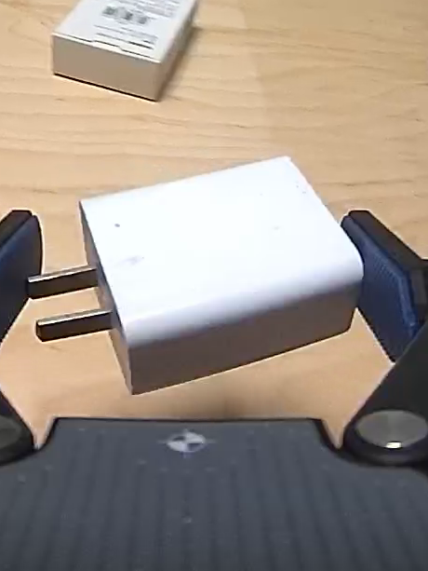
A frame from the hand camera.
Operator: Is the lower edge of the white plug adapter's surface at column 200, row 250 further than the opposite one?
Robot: no
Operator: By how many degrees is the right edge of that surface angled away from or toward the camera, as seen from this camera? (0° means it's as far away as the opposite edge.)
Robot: 0°
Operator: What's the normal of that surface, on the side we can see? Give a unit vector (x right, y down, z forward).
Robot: (0.01, -0.59, -0.81)
